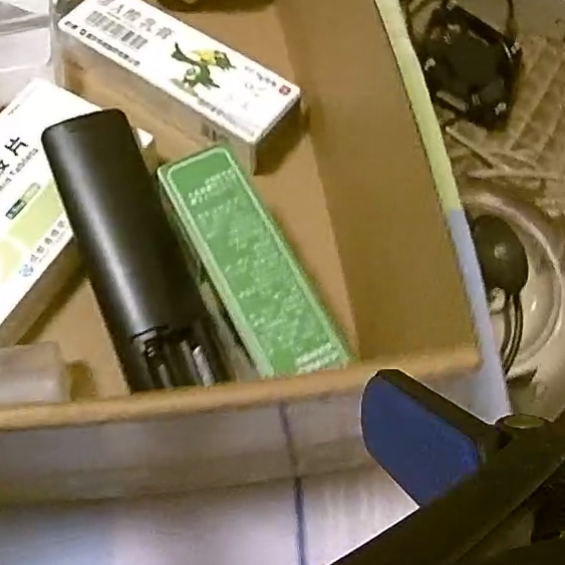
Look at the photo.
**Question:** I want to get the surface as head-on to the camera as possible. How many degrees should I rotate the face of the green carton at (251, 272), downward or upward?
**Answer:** Turn it down by 24 degrees.

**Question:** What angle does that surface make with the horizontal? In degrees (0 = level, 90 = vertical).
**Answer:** 4 degrees.

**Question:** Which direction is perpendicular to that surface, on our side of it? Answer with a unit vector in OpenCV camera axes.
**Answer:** x=0.01, y=-0.40, z=-0.92

